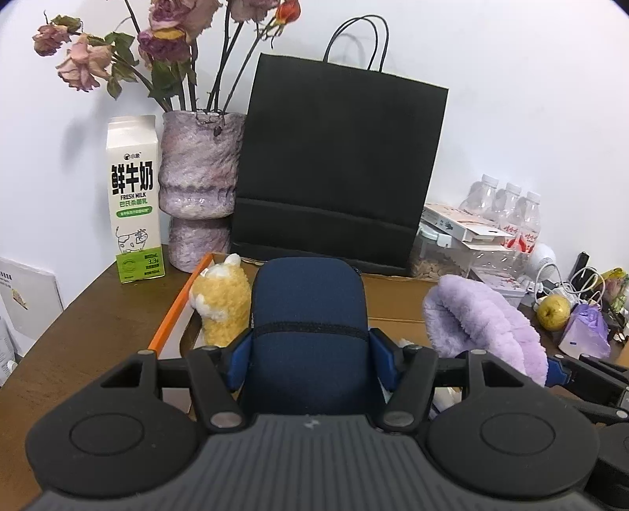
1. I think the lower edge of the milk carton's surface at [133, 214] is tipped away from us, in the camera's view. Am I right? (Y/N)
Y
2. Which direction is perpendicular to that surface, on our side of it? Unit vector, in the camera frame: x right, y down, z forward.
x=0.58, y=0.41, z=-0.70
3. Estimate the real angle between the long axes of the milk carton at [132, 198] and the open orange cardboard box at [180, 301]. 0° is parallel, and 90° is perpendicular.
89°
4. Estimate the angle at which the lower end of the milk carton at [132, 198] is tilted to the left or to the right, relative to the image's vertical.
4° right
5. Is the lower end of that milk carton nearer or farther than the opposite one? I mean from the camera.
Farther
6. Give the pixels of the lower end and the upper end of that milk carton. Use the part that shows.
[143, 280] and [131, 115]
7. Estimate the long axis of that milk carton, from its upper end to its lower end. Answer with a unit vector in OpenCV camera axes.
x=-0.10, y=0.91, z=0.41
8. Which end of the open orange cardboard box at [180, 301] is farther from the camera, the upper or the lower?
Upper
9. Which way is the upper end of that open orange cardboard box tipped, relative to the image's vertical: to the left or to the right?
Right
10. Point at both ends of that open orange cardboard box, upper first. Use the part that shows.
[210, 250] and [153, 353]
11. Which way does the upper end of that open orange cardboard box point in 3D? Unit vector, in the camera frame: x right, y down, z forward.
x=-0.05, y=-0.43, z=0.90
